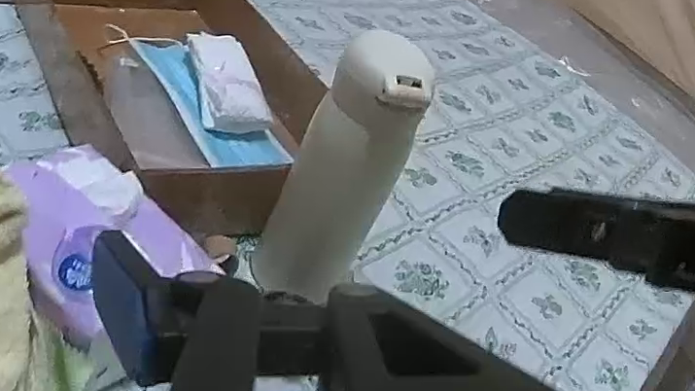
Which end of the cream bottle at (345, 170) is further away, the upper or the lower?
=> Lower.
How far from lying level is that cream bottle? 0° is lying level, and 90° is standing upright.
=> 88 degrees.
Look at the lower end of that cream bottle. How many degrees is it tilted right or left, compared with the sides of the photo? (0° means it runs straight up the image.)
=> Left by 24 degrees.
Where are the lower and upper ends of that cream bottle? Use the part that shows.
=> (280, 300) and (400, 35)
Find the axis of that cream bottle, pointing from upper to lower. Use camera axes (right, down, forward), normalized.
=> [-0.37, 0.77, 0.52]
